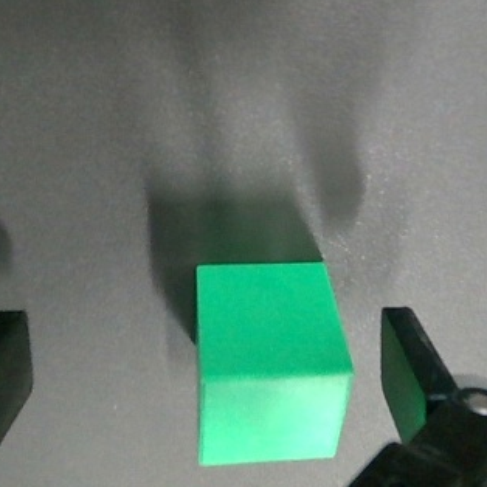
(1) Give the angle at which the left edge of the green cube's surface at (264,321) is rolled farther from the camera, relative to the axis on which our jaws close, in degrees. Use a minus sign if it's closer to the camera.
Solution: -4
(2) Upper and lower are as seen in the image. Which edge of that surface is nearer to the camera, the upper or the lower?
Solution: Lower
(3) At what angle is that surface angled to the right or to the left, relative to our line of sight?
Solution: Right by 5°
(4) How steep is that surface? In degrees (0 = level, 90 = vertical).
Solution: 84°
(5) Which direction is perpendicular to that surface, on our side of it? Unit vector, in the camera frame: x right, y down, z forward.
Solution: x=0.05, y=-0.65, z=-0.76
